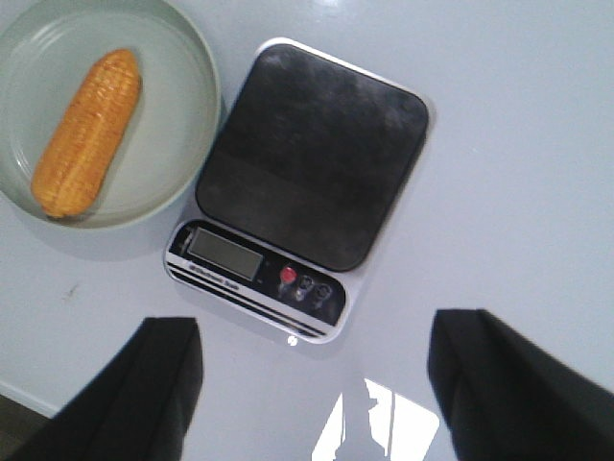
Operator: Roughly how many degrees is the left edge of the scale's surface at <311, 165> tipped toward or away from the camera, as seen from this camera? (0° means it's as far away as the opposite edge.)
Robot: 3 degrees away.
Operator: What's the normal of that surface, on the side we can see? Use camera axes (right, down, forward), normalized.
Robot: (-0.05, -0.01, -1.00)
